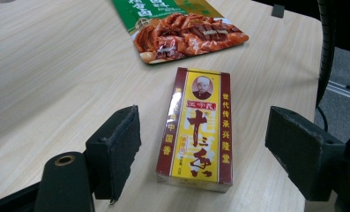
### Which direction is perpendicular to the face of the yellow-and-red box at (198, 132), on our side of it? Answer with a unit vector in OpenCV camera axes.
(0.01, -0.60, -0.80)

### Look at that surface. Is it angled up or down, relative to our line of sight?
up

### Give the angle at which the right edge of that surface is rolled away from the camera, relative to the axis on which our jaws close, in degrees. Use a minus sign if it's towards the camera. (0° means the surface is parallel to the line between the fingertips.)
4

